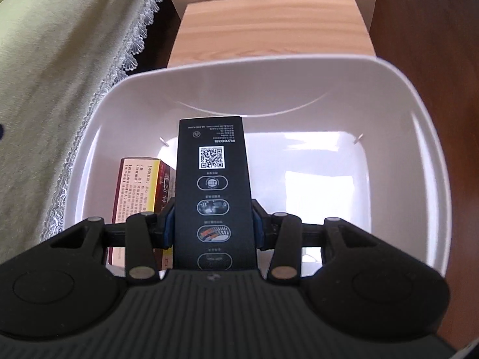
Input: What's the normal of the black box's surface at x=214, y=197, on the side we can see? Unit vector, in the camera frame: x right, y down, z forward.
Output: (0.05, -0.40, -0.91)
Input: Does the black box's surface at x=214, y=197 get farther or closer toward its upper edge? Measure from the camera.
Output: Farther.
